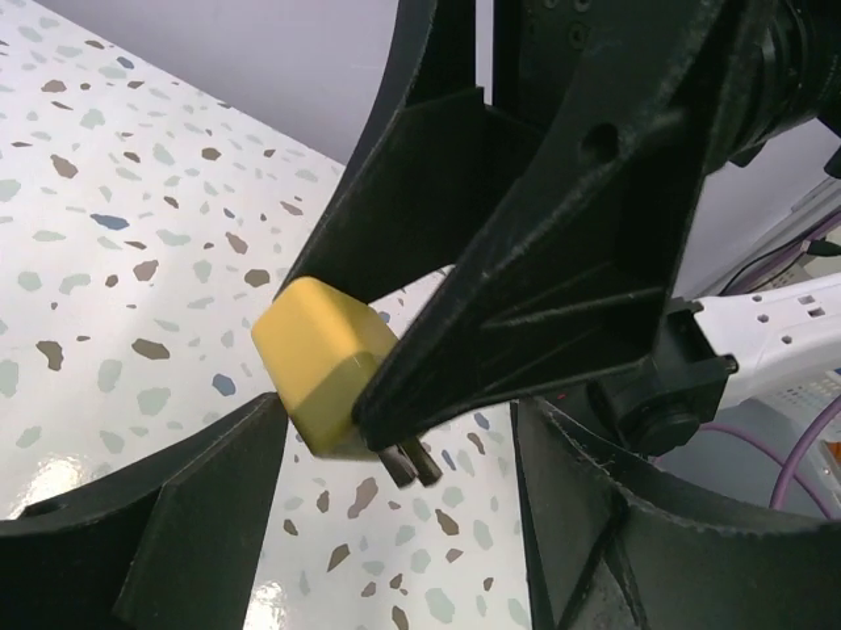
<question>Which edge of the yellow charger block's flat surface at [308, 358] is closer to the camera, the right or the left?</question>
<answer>The right edge.</answer>
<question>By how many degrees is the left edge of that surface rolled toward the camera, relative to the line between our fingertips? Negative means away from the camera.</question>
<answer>-28</answer>
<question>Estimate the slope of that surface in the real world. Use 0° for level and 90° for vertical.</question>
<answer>62°.</answer>
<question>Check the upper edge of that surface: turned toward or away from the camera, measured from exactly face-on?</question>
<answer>Away from the camera.</answer>
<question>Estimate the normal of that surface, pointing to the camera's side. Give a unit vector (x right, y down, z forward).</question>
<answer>[-0.46, -0.30, -0.83]</answer>
